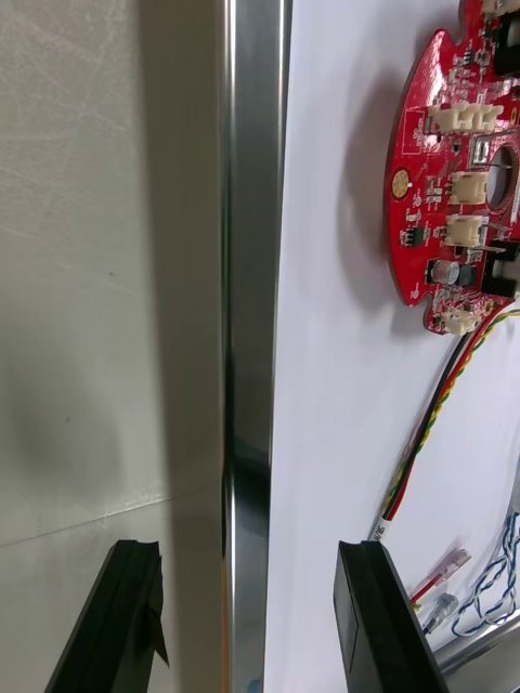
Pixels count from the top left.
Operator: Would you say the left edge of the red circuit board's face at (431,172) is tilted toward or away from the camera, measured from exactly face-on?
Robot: toward
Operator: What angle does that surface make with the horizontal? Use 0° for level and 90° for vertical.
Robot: 3 degrees
